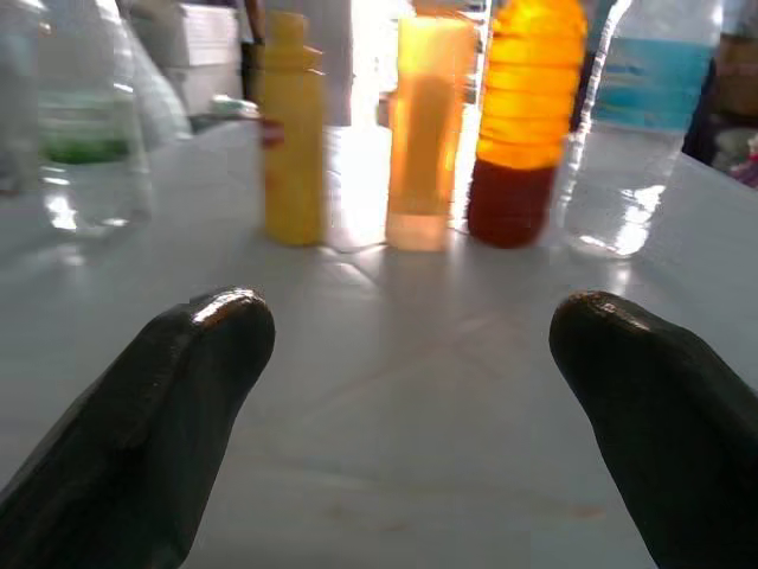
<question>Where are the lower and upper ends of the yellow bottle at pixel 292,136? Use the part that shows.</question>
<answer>295,245 and 289,13</answer>
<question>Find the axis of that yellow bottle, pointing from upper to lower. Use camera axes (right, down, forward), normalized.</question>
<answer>(-0.05, 0.89, 0.45)</answer>
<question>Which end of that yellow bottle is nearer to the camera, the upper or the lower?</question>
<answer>the upper end</answer>
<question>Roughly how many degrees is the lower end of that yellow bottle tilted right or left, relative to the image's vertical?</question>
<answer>right by 2 deg</answer>
